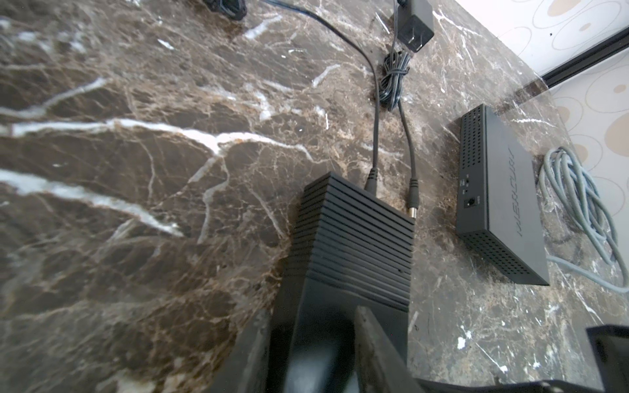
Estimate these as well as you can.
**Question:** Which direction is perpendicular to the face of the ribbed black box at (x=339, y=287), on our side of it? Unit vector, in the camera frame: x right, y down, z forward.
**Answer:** (0.48, -0.25, -0.84)

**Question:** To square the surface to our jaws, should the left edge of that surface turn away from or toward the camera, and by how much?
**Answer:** Turn it away from the camera by 28 degrees

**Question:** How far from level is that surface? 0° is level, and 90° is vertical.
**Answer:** 2 degrees

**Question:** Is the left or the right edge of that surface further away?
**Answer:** Right

